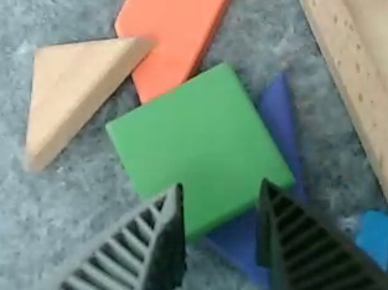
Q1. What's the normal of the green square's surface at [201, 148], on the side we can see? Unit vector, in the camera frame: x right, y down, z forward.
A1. [-0.17, -0.18, -0.97]

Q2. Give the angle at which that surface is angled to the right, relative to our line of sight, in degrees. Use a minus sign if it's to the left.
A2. -9

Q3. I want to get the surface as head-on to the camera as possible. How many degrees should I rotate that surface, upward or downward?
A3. turn it 10 degrees down

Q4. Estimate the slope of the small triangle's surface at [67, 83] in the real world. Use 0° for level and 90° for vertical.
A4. 15 degrees

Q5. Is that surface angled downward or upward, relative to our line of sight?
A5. up

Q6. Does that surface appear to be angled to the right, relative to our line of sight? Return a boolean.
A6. false

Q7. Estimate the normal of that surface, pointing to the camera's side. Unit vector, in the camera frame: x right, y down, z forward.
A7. [-0.39, -0.24, -0.89]

